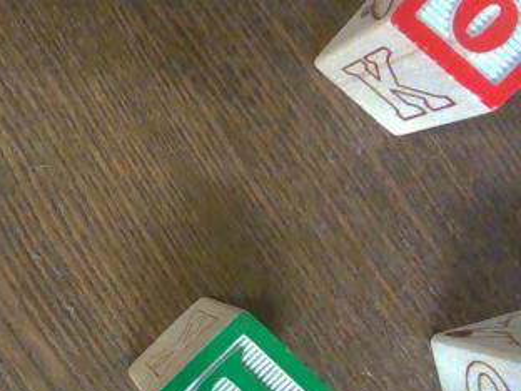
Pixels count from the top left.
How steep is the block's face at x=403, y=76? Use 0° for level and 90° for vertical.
86°.
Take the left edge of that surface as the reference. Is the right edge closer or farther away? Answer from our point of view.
Closer.
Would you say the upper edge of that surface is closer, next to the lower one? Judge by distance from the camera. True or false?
True.
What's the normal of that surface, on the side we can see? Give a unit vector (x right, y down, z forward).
(-0.59, 0.73, -0.36)
